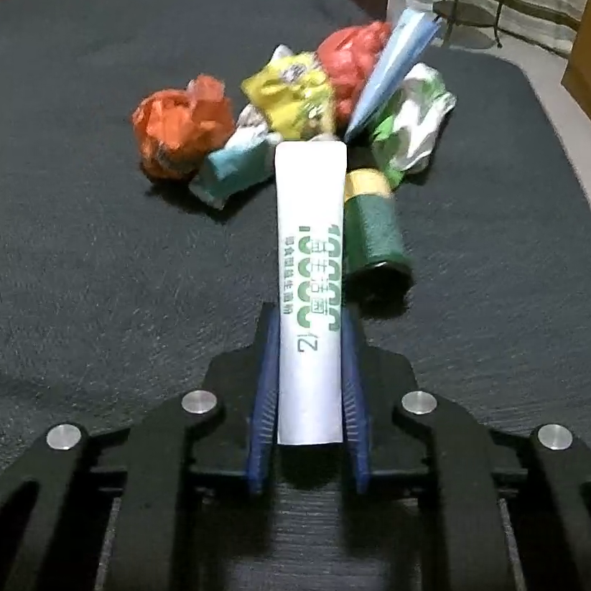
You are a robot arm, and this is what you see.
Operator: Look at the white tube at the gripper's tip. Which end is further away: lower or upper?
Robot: The upper end.
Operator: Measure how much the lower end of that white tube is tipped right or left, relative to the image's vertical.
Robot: 0°.
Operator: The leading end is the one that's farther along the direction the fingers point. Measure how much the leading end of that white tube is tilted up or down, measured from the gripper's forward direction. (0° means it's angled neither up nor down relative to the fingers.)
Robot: 53° up.
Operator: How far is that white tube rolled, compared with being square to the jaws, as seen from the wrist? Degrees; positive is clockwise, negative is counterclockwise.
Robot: 0
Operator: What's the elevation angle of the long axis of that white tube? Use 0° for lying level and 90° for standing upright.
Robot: 23°.
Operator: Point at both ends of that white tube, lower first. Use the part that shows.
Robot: (312,445) and (311,140)
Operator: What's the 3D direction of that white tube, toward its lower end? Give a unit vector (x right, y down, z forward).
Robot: (-0.01, 0.98, -0.20)
